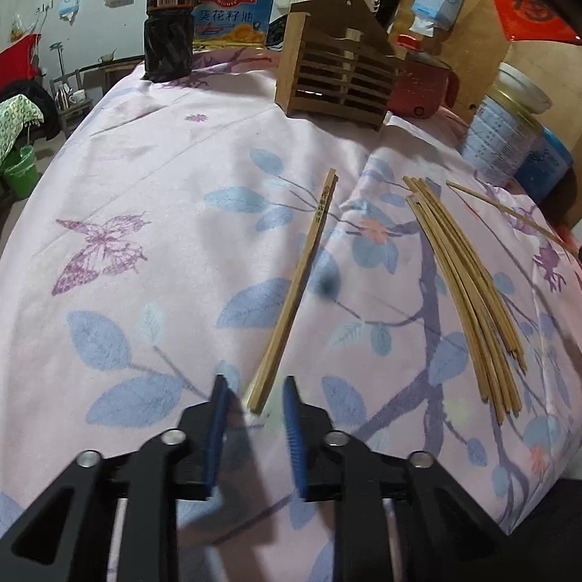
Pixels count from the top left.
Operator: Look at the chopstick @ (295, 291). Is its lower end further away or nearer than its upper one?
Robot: Nearer
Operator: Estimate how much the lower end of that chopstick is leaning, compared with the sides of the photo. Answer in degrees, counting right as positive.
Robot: -19
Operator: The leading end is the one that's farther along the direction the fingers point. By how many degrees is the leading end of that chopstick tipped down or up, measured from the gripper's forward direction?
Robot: Up by 44 degrees
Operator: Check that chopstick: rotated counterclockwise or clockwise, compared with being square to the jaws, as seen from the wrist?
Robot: Clockwise
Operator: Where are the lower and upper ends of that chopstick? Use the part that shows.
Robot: (252, 412) and (334, 169)
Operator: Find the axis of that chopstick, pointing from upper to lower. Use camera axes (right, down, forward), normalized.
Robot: x=-0.27, y=0.77, z=-0.58
